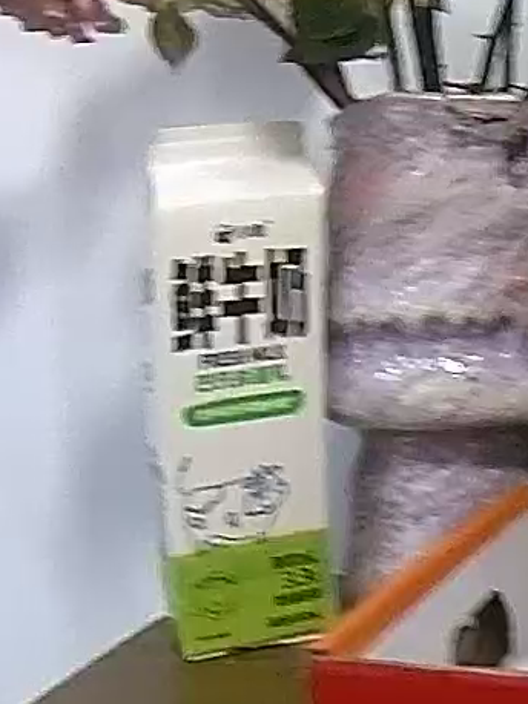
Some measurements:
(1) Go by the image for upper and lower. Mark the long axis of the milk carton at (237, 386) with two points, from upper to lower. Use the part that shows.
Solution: (239, 122) and (254, 652)
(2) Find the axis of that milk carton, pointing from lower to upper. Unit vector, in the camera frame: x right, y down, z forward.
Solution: (-0.06, -1.00, -0.03)
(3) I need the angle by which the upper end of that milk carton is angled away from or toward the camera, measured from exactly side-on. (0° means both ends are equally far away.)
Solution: 4 degrees toward
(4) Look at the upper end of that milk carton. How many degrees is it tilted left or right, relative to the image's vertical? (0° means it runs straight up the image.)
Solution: 2 degrees left
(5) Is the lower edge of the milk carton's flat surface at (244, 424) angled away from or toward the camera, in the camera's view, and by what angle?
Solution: 5 degrees away
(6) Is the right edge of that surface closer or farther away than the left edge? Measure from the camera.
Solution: farther away
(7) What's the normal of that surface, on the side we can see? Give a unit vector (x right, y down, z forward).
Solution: (0.17, 0.03, -0.98)
